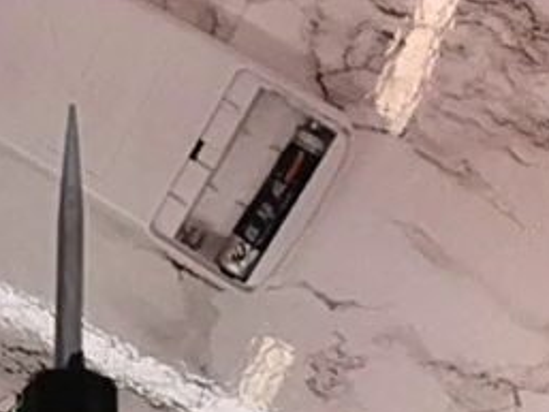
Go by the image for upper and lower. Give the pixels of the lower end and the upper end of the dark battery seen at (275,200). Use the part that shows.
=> (227,275) and (321,124)
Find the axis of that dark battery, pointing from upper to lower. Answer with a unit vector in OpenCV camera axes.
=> (-0.53, 0.83, 0.16)
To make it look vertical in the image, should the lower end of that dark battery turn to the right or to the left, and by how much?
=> Turn it right by 32 deg.
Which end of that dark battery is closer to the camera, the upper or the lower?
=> Upper.
